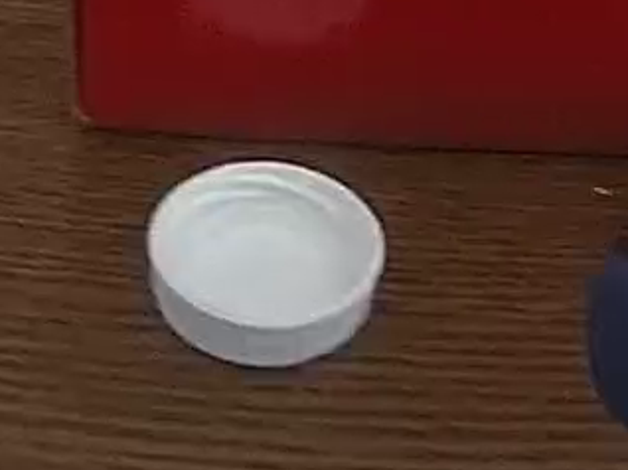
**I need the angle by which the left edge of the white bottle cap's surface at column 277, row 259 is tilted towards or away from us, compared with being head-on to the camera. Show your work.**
Normal (right, down, forward): [0.03, -0.72, -0.69]
Result: 1° towards

